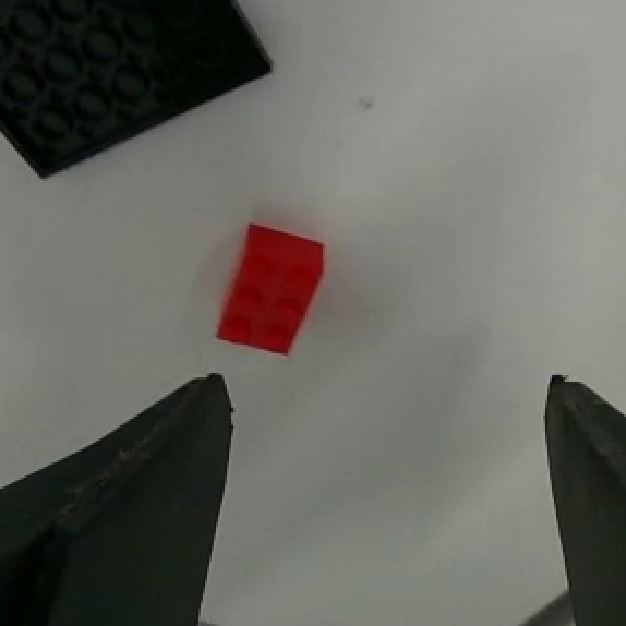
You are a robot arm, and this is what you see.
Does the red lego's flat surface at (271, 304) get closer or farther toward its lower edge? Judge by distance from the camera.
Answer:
farther
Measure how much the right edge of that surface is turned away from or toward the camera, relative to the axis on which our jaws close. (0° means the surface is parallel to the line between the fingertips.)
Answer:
5 deg away
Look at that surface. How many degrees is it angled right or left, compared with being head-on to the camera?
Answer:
4 deg left
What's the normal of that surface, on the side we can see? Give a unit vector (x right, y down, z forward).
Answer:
(-0.02, 0.51, -0.86)
